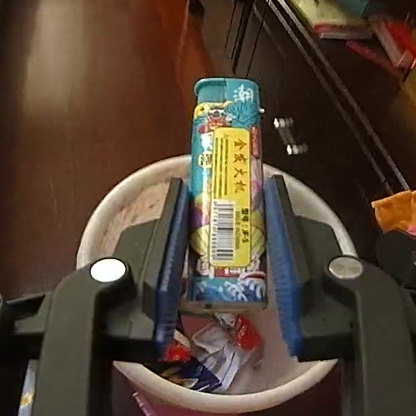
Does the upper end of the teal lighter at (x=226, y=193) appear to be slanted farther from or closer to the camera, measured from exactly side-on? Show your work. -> Ends: upper (x=226, y=77); lower (x=226, y=308)
Axis, lower to upper (right, down, forward): x=0.03, y=-0.90, z=0.44
Result: Farther from the camera.
